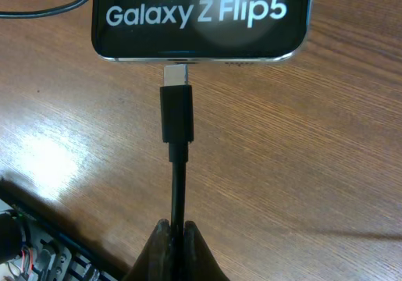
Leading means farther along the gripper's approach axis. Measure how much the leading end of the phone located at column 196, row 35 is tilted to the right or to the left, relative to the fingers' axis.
to the left by 74 degrees

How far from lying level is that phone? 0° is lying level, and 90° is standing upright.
3 degrees

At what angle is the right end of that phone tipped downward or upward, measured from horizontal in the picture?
upward by 1 degree

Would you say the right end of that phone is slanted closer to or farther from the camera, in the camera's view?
closer to the camera

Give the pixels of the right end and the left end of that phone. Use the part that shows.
column 306, row 34 and column 91, row 37

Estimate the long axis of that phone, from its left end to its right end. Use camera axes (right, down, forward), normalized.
x=0.98, y=0.10, z=-0.18

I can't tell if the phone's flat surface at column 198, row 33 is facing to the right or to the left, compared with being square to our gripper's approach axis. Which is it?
to the left

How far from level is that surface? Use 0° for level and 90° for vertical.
5 degrees

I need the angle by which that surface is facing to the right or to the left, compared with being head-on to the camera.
to the left by 12 degrees

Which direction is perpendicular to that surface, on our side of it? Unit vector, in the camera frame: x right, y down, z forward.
x=-0.19, y=0.07, z=-0.98

